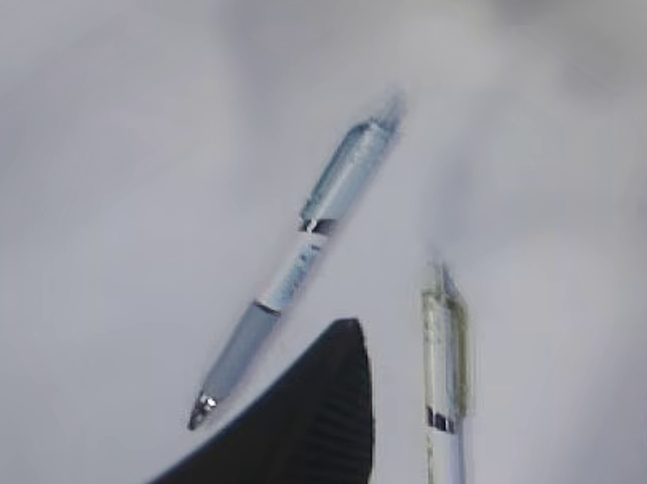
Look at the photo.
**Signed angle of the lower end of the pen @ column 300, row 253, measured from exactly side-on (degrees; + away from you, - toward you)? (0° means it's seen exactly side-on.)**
8

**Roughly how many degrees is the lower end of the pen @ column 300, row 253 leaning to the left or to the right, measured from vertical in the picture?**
to the left by 31 degrees

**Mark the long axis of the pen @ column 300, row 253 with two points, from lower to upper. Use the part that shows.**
column 192, row 430 and column 396, row 95

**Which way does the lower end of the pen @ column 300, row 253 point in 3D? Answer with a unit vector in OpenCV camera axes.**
[-0.50, 0.86, 0.10]

